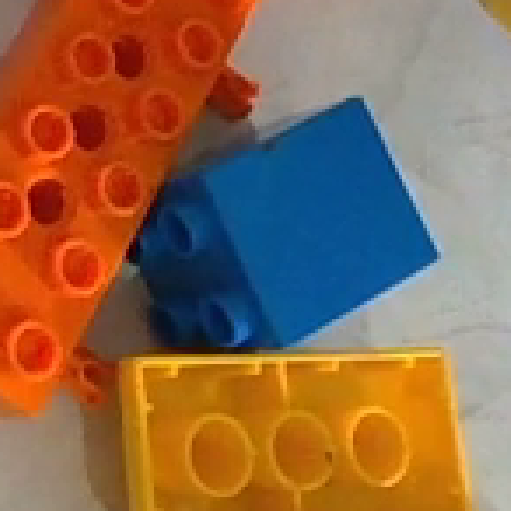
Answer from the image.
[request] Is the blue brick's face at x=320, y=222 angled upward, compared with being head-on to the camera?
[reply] yes
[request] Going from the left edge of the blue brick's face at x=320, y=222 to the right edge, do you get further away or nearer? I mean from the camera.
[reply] further away
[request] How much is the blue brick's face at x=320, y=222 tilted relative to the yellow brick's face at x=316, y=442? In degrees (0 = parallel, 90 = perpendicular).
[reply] 2 degrees
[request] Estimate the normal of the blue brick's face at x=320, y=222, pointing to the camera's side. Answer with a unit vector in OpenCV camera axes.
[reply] (0.55, -0.14, -0.82)
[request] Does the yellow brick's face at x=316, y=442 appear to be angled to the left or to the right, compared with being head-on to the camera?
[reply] right
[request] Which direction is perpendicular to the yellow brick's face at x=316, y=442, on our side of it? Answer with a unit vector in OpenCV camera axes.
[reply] (0.53, -0.12, -0.84)
